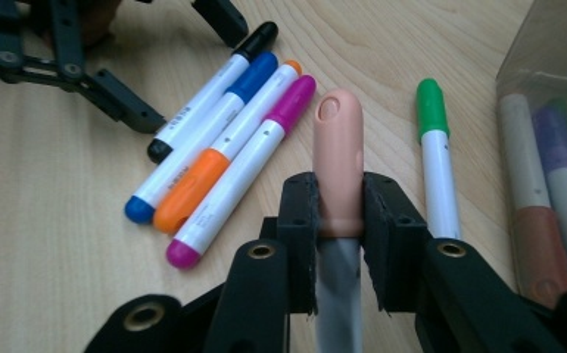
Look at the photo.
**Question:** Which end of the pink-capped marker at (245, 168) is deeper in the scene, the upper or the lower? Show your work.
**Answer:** Ends: upper (312, 78); lower (174, 266)
Axis, lower to upper (right, down, forward): x=0.49, y=-0.75, z=0.44
Result: Upper

